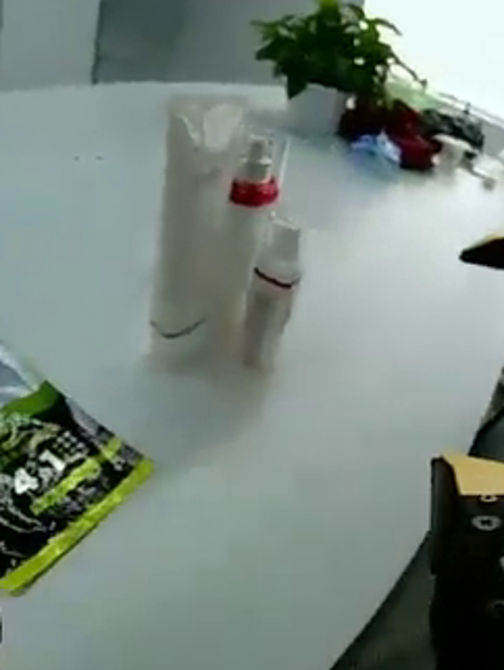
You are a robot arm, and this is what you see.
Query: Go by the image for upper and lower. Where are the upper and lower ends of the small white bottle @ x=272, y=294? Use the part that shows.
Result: x=288, y=221 and x=254, y=367
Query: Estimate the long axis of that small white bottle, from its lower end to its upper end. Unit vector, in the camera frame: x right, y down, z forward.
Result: (0.18, -0.80, -0.58)
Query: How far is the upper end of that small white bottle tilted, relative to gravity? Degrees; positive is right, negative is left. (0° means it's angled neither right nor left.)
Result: -3
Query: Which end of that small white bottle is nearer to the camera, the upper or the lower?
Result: the upper end
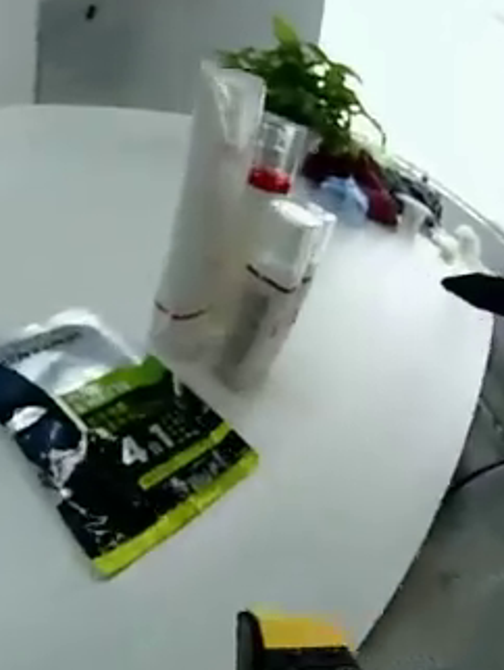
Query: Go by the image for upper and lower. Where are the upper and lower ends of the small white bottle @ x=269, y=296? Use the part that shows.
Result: x=298, y=204 and x=232, y=387
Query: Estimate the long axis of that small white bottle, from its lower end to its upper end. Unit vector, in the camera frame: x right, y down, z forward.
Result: (0.36, -0.82, -0.45)
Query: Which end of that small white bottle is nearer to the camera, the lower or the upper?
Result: the upper end
